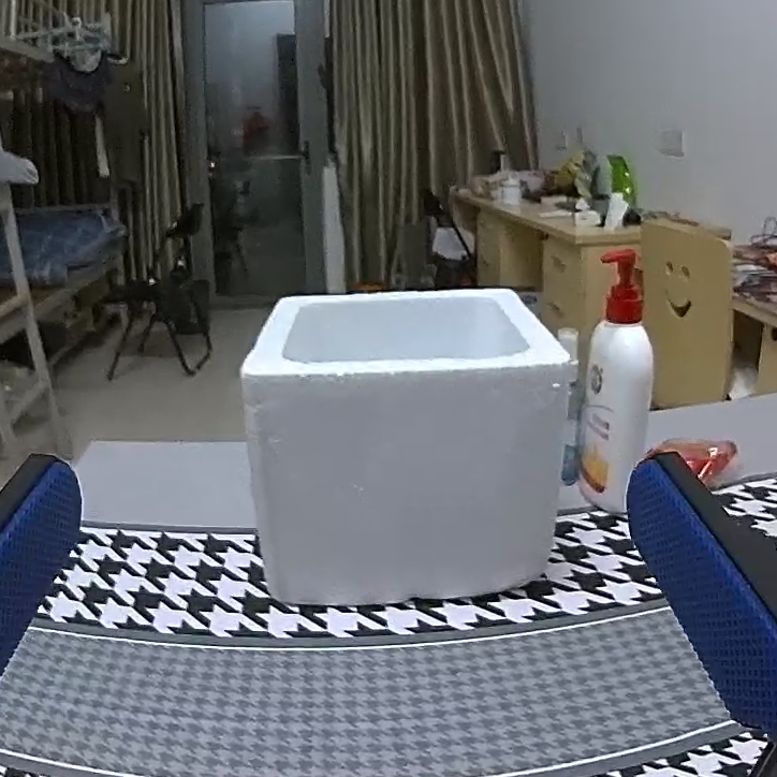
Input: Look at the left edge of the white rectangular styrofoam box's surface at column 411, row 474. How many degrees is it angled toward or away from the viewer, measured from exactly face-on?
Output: 5° toward
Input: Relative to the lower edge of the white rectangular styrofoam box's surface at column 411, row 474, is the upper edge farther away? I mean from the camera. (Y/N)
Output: N
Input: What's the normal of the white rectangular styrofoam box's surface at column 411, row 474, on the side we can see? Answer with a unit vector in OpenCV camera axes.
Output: x=0.04, y=0.39, z=-0.92
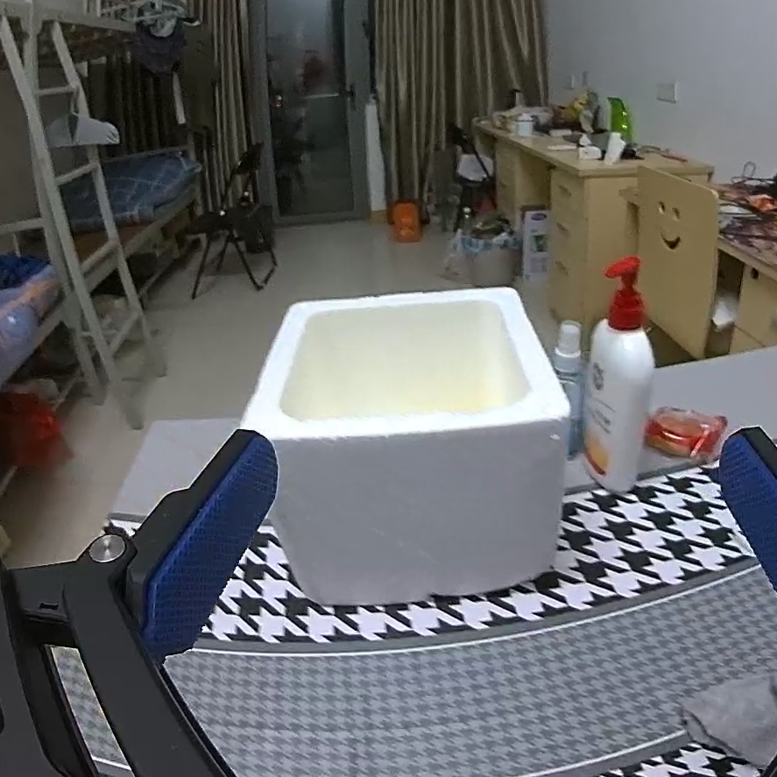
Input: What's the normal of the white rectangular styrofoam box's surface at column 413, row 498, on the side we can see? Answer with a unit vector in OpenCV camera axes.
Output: x=0.00, y=0.57, z=-0.82
